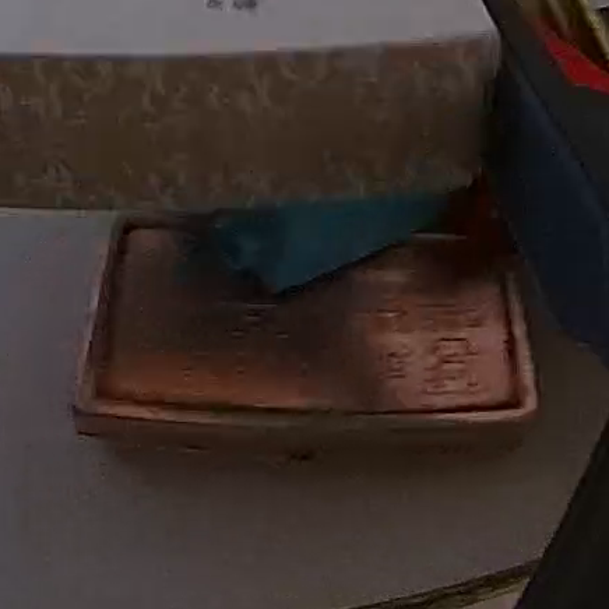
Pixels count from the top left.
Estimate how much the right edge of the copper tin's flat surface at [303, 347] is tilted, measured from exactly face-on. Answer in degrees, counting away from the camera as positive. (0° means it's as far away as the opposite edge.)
7
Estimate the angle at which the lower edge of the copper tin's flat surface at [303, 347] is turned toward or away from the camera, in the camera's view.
toward the camera by 22 deg
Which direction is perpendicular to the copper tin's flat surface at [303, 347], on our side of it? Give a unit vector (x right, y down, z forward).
(0.11, -0.42, -0.90)
